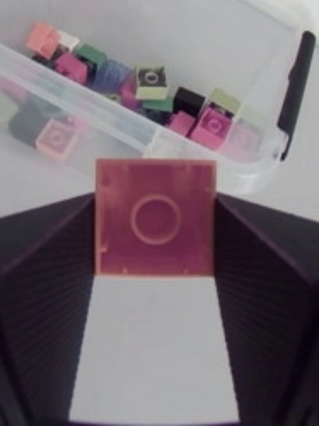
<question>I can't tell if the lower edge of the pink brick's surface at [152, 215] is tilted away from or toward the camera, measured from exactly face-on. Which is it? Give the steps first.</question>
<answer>Normal (right, down, forward): (0.02, 0.14, -0.99)
Result: away from the camera</answer>
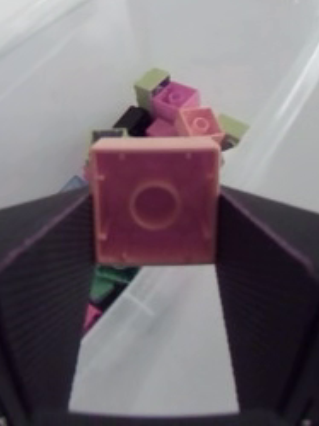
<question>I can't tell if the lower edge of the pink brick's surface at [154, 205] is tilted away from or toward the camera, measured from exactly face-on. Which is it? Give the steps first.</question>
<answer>Normal (right, down, forward): (-0.01, 0.30, -0.95)
Result: away from the camera</answer>
